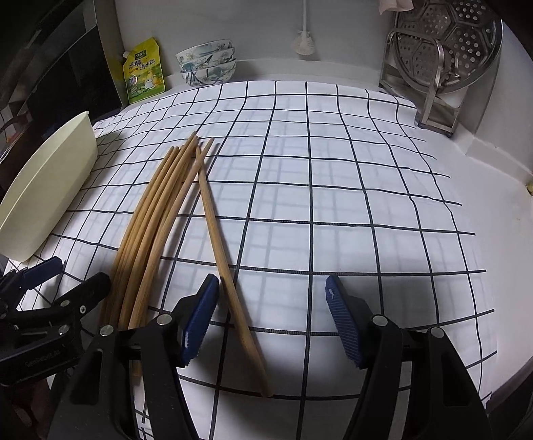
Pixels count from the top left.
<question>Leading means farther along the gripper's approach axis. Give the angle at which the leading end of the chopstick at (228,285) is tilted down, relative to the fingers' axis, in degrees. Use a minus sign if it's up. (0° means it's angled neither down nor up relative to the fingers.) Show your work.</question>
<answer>Ends: upper (200,170); lower (269,396)
Axis, lower to upper (right, down, forward): (-0.34, -0.74, 0.58)
Fingers: (0.02, -0.21, 0.98)
Result: -41</answer>
